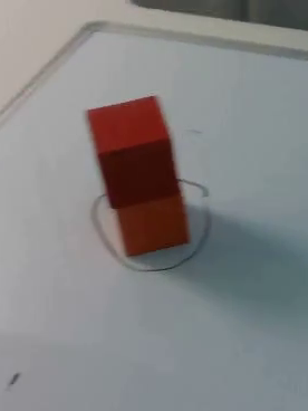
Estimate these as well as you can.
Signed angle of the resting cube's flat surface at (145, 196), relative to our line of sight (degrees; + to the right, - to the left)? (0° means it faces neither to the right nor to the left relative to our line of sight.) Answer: 10
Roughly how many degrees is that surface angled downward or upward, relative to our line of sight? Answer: down by 39°
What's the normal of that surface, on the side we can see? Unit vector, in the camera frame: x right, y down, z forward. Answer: (0.14, 0.64, -0.76)
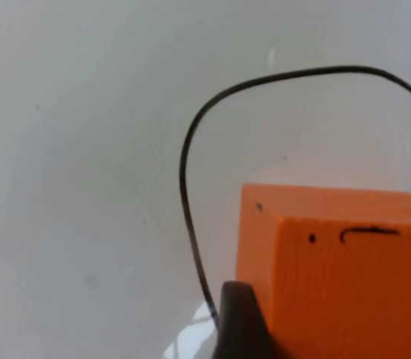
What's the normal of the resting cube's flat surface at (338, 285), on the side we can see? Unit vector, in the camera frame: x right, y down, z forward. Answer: (0.02, 0.05, -1.00)
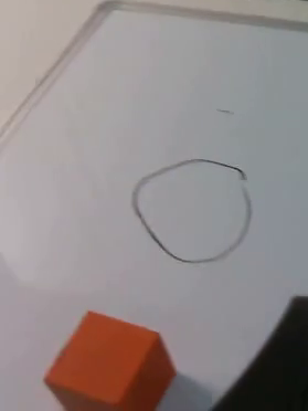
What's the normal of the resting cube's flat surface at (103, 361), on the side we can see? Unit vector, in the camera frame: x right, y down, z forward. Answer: (-0.21, -0.64, -0.74)
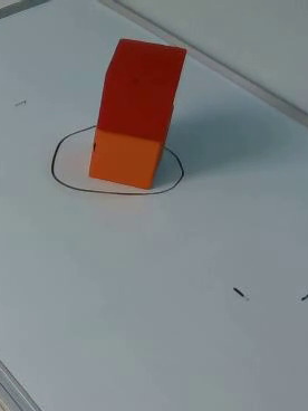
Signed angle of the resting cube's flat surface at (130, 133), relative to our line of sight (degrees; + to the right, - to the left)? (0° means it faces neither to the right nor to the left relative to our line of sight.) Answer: -14
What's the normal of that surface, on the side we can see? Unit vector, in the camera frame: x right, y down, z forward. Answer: (-0.18, 0.64, -0.75)
